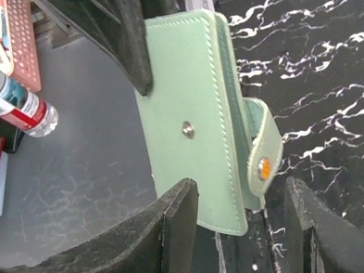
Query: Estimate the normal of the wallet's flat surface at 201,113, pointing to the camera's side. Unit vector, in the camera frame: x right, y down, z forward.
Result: (-0.79, 0.28, -0.55)
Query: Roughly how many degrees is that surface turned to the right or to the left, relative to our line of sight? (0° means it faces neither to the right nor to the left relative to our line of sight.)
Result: 52 deg left.
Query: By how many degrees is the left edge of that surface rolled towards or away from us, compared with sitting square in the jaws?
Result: 43 deg away.
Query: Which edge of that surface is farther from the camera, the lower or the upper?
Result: Lower.
